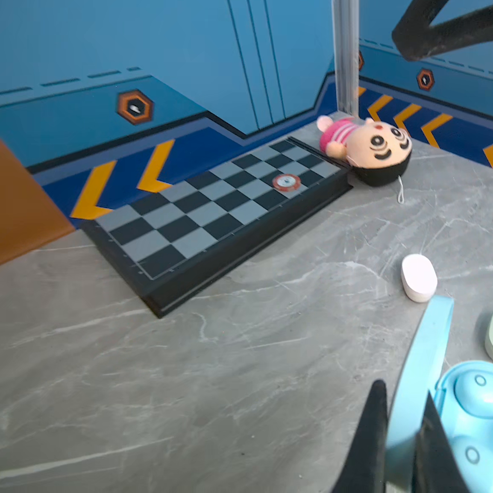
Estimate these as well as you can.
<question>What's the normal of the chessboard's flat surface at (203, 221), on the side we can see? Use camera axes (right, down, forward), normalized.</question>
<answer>(-0.24, -0.70, -0.67)</answer>
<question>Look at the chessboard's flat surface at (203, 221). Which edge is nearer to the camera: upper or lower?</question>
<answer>The lower edge.</answer>
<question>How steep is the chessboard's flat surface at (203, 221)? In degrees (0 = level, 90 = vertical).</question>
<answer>0°.</answer>
